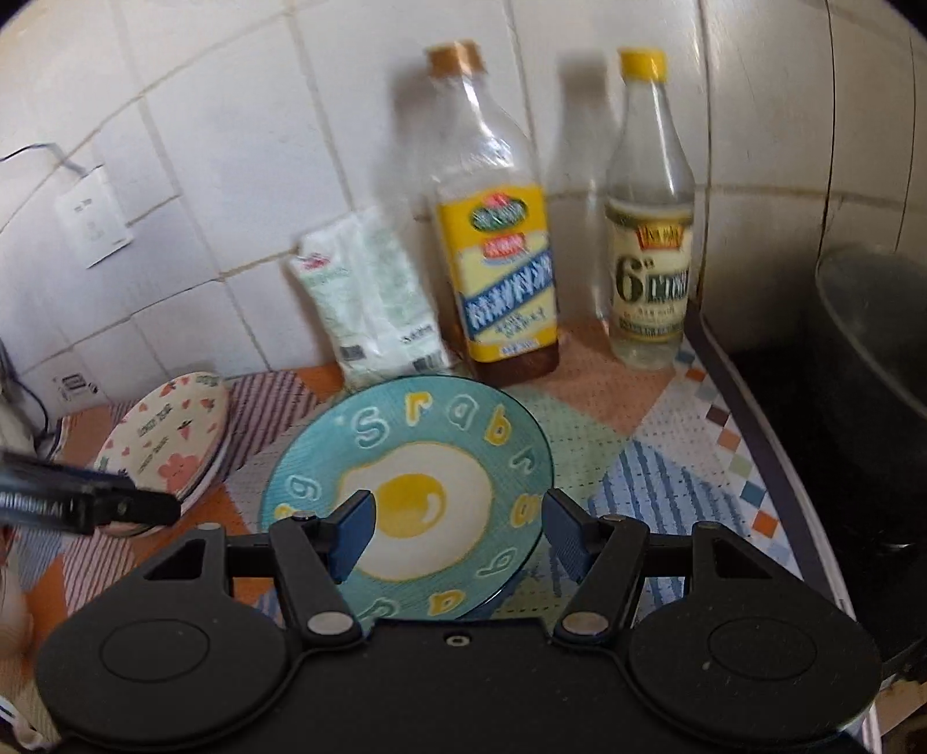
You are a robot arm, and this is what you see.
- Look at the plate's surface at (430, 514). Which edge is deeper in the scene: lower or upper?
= The upper edge.
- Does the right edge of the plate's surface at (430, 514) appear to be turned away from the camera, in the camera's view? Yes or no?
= No.
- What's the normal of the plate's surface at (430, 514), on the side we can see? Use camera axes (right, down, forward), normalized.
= [-0.18, -0.75, -0.64]
